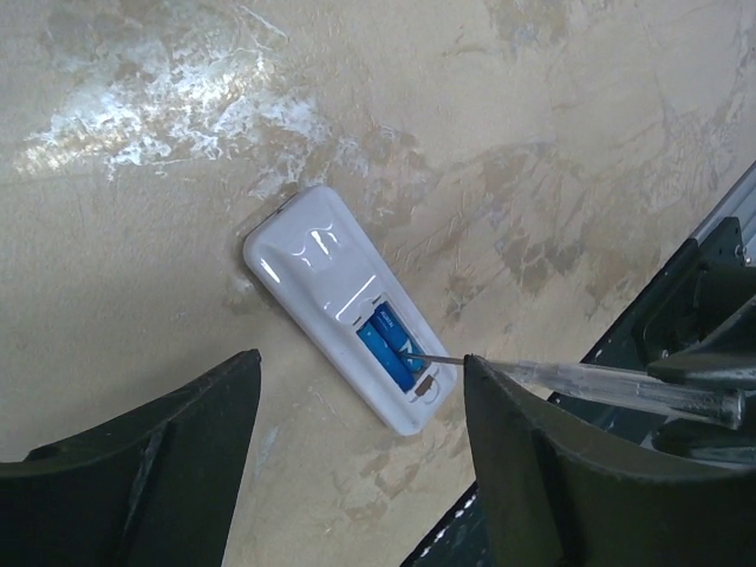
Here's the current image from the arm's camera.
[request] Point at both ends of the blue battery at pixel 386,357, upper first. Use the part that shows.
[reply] 362,326 and 411,388
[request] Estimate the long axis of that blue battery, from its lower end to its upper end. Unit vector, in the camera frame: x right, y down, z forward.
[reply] x=-0.53, y=-0.74, z=-0.41
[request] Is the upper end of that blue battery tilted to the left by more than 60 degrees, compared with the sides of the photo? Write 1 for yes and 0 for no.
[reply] 0
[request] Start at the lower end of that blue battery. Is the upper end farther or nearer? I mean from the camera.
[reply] nearer
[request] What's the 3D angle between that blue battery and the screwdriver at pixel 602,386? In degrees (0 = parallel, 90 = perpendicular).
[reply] 85 degrees
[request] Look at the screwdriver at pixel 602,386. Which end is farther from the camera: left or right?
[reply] the left end
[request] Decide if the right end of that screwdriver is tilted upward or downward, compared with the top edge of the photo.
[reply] downward
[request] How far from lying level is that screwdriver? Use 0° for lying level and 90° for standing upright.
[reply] 80 degrees
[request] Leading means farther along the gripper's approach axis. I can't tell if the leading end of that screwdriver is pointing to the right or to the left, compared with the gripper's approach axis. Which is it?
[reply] to the left
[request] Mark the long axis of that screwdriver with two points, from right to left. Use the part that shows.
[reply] 744,413 and 488,364
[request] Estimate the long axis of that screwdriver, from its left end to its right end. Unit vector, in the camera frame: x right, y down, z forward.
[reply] x=0.68, y=0.04, z=-0.73
